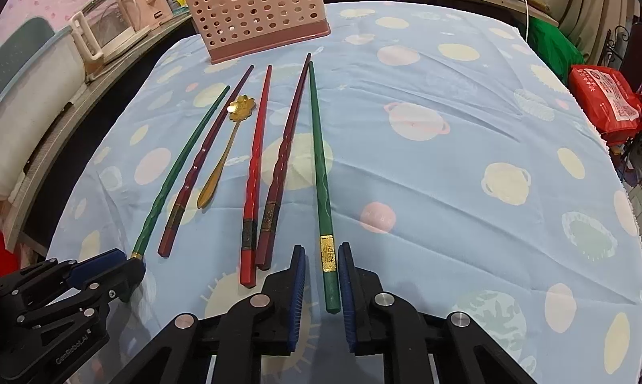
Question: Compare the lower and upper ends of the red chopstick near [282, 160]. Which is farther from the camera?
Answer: upper

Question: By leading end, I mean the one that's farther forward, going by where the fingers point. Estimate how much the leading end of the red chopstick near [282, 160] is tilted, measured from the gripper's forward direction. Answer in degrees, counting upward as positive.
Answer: 41

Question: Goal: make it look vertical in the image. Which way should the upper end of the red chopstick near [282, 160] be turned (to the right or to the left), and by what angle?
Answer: turn it left by 12 deg

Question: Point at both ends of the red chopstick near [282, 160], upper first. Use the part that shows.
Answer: [309, 53] and [261, 269]

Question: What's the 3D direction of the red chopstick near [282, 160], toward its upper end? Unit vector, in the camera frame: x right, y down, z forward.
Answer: (0.07, -0.83, 0.56)

